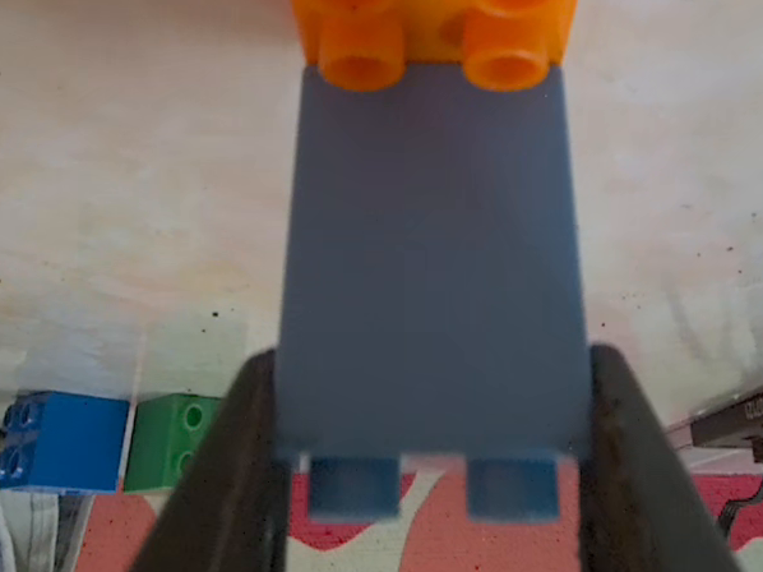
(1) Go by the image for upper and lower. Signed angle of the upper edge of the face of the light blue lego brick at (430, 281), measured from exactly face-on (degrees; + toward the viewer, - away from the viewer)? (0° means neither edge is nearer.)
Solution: -10
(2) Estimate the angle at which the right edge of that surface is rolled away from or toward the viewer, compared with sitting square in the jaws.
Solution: Away by 1 deg.
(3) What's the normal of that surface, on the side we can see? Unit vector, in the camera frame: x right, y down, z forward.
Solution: [-0.04, -0.17, -0.98]
